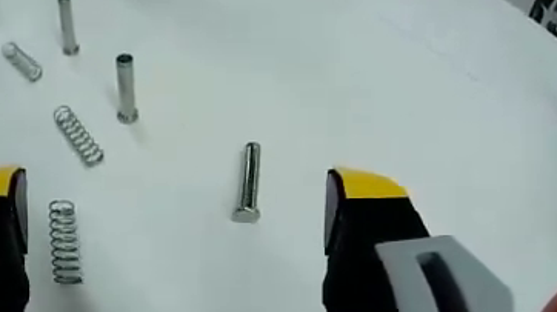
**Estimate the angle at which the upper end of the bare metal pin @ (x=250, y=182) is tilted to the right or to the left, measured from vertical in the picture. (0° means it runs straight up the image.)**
To the right by 5°

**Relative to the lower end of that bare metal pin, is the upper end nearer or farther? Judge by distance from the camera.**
Farther

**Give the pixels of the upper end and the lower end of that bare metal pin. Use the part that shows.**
(x=253, y=142) and (x=246, y=222)

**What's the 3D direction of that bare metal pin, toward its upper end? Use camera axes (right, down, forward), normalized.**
[-0.03, -0.79, 0.62]

